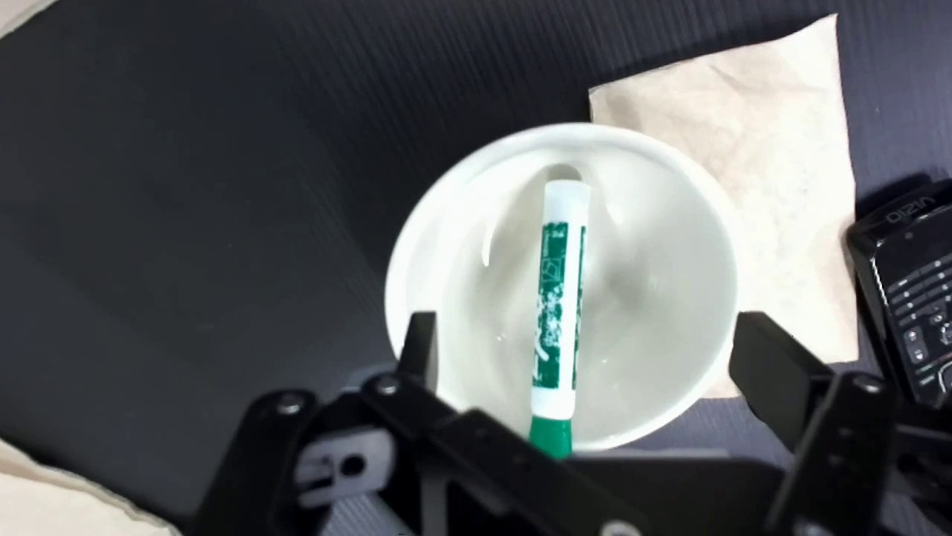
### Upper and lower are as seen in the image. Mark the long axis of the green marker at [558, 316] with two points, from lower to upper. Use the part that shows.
[550, 457] and [566, 179]

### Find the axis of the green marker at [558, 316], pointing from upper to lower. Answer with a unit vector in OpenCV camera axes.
(-0.05, 1.00, 0.03)

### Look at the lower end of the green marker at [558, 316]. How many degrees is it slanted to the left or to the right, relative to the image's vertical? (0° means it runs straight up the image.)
Left by 3°.

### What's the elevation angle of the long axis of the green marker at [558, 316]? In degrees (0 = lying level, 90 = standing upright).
22°.

